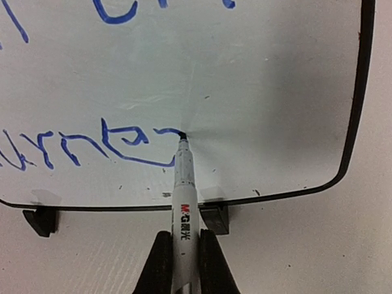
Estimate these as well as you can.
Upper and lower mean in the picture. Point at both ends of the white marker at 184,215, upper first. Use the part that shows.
183,136 and 186,293
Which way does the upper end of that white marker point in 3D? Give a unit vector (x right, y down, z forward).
x=-0.04, y=-0.61, z=0.79
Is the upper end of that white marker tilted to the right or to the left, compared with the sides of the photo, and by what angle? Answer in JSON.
{"direction": "left", "degrees": 1}
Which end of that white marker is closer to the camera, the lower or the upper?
The lower end.
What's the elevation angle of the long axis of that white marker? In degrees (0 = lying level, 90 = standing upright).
33 degrees.
